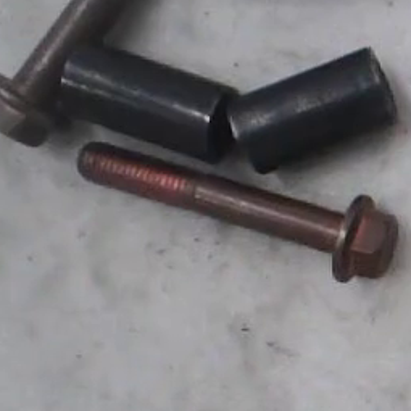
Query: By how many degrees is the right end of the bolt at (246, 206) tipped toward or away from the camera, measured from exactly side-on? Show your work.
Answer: Ends: right (394, 252); left (80, 154)
Axis, left to right (right, down, forward): x=0.86, y=0.27, z=-0.44
Result: 25° toward the camera
